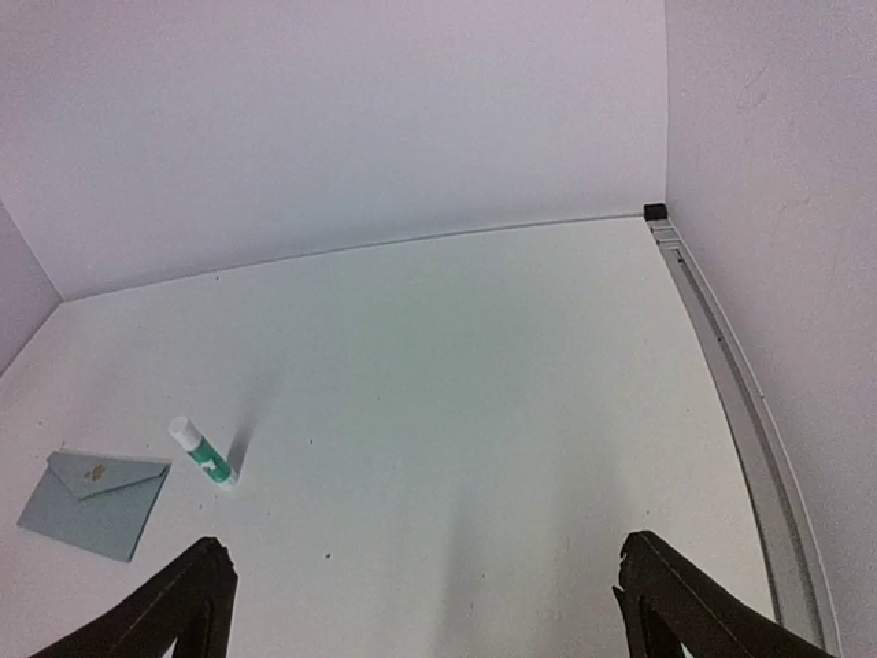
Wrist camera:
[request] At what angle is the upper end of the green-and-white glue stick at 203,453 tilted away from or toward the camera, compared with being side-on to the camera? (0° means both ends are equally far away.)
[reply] 38 deg toward the camera
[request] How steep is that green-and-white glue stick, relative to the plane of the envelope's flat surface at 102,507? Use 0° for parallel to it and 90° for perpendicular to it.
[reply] 87 deg
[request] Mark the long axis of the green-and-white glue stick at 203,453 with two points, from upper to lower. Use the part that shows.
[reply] 173,419 and 235,486
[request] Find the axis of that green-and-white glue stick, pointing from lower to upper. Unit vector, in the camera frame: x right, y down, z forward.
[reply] x=-0.23, y=-0.74, z=-0.63
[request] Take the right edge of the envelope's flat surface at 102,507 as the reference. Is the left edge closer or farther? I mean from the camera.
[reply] farther
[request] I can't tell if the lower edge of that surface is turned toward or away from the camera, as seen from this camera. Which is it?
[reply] toward the camera
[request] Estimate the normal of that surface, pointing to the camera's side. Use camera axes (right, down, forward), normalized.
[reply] x=-0.20, y=-0.73, z=-0.66
